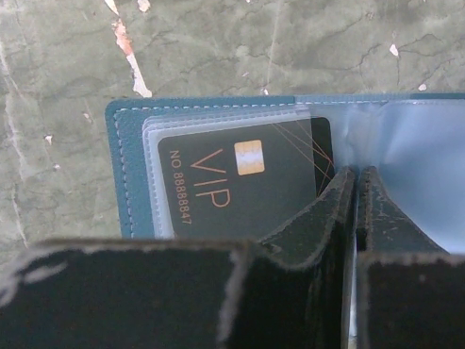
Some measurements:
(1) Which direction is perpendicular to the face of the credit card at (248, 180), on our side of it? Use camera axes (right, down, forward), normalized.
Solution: (-0.04, 0.25, -0.97)
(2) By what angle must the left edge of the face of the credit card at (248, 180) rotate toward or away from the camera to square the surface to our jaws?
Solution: turn it away from the camera by 17 deg
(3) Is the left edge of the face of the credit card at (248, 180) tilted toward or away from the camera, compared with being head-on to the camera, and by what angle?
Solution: 0 deg
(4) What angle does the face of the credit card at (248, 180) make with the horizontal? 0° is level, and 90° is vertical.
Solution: 7 deg
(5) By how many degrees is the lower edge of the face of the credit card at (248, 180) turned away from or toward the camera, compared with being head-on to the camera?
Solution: away by 15 deg
